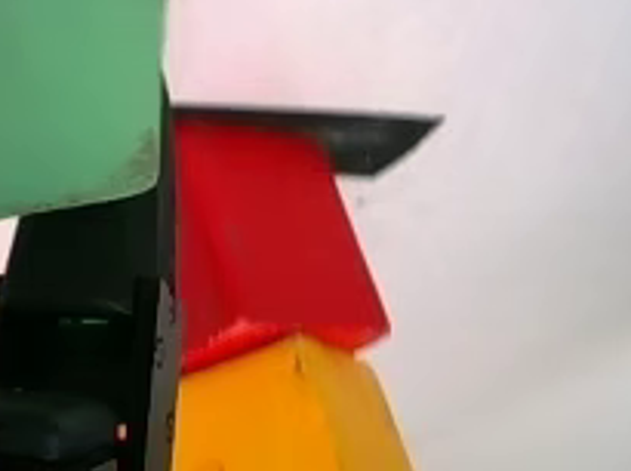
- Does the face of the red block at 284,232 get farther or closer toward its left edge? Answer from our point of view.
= Closer.
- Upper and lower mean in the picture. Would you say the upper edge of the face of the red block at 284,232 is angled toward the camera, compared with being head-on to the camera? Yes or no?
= No.
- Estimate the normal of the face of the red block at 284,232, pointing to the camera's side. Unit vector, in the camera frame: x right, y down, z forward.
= [0.64, -0.50, -0.58]
